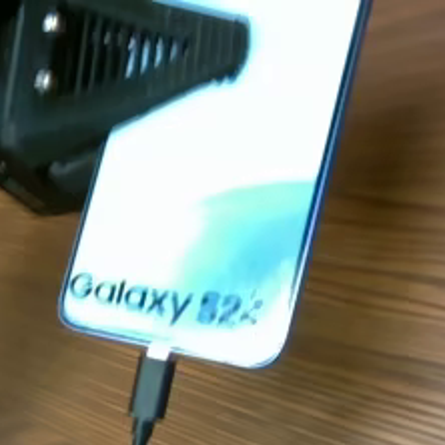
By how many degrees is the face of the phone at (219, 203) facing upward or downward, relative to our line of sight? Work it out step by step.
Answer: Normal (right, down, forward): [-0.24, -0.35, -0.91]
Result: upward by 22 degrees
